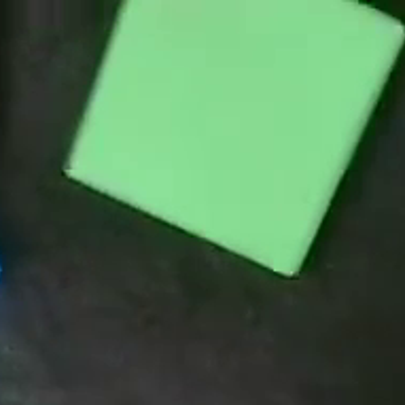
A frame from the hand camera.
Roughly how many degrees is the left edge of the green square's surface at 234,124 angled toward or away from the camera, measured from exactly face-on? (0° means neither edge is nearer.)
Toward by 3°
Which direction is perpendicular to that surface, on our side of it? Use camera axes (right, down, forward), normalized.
[0.02, 0.14, -0.99]
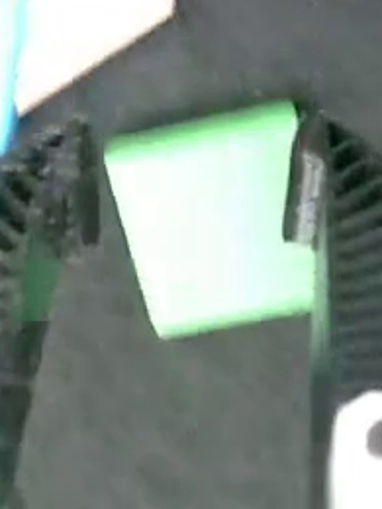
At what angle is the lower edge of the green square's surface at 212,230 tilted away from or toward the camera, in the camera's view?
Away by 26°
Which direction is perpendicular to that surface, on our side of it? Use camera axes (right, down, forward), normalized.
[-0.10, 0.46, -0.88]
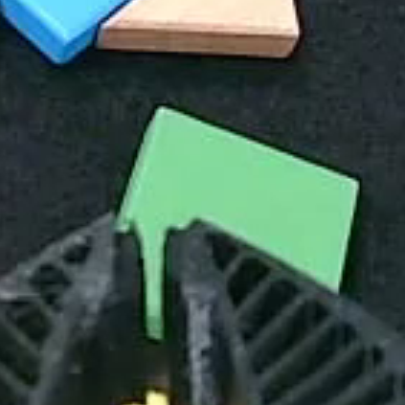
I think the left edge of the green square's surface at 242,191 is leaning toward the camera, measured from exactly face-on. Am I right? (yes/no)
Yes
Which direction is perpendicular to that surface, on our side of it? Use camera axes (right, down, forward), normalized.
[0.27, -0.38, -0.88]
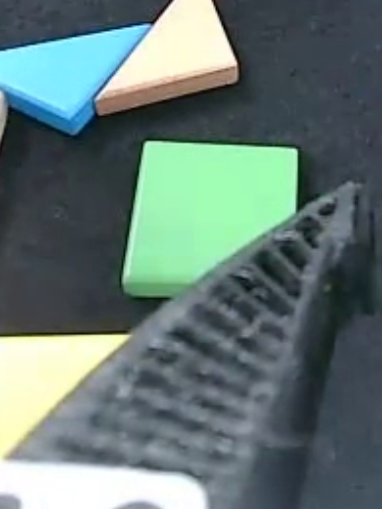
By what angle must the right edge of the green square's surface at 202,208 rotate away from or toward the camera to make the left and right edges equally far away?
Turn it away from the camera by 5°
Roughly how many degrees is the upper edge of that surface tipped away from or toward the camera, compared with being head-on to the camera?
Away by 25°
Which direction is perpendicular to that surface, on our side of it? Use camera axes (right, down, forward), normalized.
[-0.09, -0.38, -0.92]
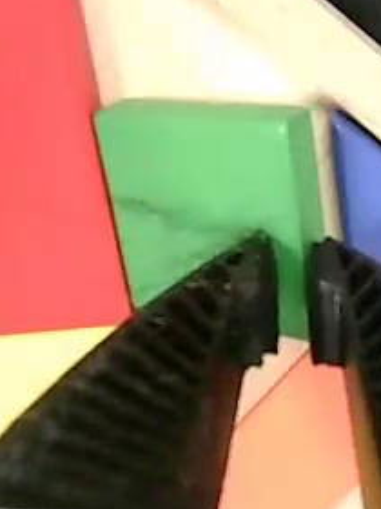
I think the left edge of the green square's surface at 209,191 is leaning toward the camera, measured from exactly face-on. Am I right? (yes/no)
No
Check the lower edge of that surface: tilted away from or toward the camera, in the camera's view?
Away
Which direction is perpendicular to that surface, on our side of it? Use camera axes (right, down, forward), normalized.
[-0.35, 0.50, -0.79]
